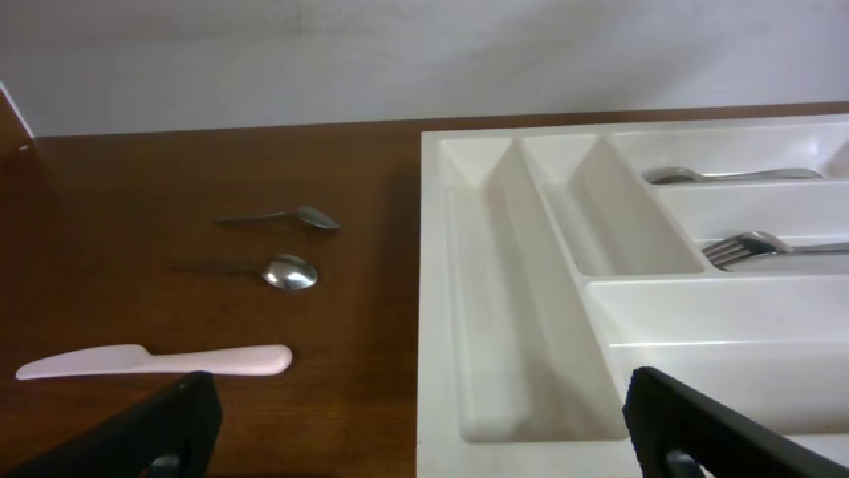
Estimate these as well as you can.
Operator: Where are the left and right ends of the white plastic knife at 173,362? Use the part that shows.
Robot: 19,362 and 291,362
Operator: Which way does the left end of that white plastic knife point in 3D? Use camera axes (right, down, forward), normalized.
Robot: x=-1.00, y=0.02, z=0.06
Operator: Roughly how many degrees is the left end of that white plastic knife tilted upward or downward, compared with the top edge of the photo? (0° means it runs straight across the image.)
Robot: 0°.
